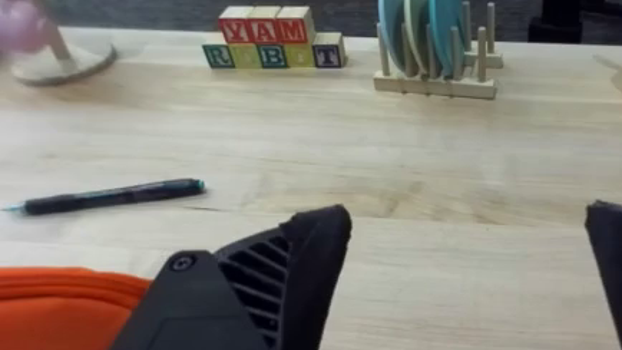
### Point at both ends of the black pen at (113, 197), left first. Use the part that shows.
(4, 211) and (204, 185)

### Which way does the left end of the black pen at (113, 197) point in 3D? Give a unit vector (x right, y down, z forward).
x=-0.98, y=0.14, z=0.13

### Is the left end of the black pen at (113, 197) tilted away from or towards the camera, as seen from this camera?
away

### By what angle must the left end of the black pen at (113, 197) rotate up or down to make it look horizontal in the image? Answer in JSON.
{"turn": "up", "degrees": 8}

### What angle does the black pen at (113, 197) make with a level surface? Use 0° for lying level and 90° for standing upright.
0 deg

